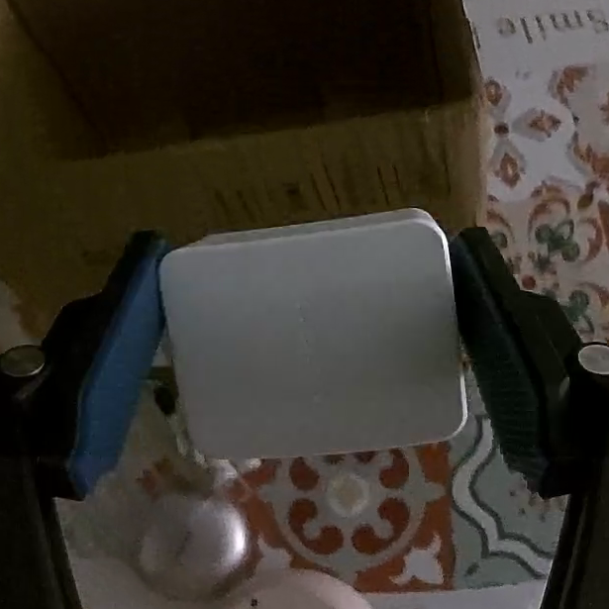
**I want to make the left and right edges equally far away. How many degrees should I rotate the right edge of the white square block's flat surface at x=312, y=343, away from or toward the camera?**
turn it away from the camera by 5 degrees

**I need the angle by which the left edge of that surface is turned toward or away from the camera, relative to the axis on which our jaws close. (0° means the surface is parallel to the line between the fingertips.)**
away from the camera by 6 degrees

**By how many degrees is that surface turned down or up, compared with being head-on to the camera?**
down by 12 degrees

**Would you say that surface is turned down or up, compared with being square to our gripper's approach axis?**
up

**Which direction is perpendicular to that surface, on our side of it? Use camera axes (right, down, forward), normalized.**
[-0.10, 0.14, -0.98]

